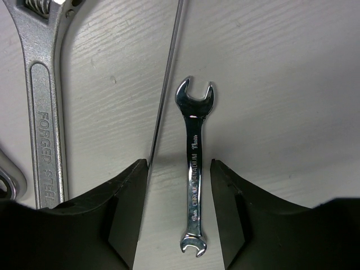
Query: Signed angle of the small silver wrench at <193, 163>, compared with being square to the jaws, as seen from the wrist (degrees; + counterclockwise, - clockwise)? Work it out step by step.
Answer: Ends: upper <193, 77>; lower <193, 257>
Axis, lower to upper (right, down, forward): x=-0.02, y=-0.95, z=-0.32
Fingers: x=0.00, y=-0.76, z=0.65
Result: 1
